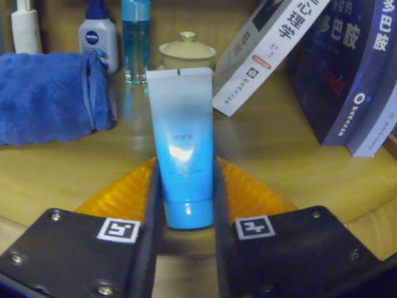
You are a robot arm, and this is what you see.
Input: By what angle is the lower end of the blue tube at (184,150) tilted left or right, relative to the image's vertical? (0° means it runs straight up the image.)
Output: 4° right
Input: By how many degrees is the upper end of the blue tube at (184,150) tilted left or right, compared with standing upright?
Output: 9° left
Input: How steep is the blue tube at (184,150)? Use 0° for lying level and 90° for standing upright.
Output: 59°
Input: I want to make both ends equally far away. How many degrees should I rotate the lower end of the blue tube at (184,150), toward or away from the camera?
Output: Turn it 20° toward the camera
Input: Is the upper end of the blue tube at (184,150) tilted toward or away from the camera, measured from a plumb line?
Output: Away from the camera
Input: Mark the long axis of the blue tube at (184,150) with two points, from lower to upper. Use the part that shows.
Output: (190,230) and (180,68)
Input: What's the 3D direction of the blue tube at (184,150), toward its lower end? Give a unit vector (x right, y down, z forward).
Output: (0.05, 0.96, 0.29)
